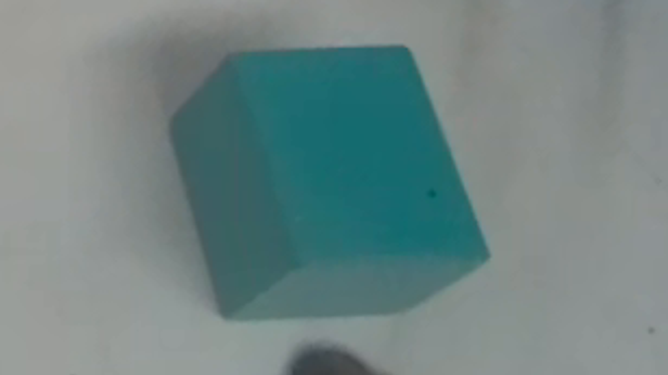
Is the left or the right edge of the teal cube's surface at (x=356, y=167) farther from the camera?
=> right
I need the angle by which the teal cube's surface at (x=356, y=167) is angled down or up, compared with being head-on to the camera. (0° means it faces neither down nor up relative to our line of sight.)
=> up by 22°
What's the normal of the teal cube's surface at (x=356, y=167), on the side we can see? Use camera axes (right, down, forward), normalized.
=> x=0.40, y=-0.33, z=-0.86
